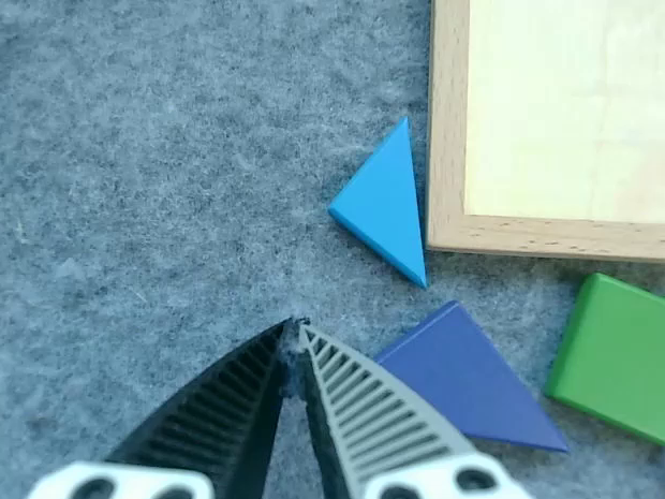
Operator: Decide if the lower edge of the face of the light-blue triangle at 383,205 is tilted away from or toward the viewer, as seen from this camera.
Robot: Toward the viewer.
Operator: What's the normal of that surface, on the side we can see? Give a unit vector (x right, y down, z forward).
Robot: [-0.07, -0.15, -0.99]
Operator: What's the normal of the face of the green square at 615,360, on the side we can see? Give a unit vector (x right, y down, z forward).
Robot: [-0.11, -0.19, -0.98]
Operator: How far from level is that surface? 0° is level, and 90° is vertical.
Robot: 5°.
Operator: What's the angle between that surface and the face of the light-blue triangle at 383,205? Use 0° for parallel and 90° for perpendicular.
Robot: 3°.
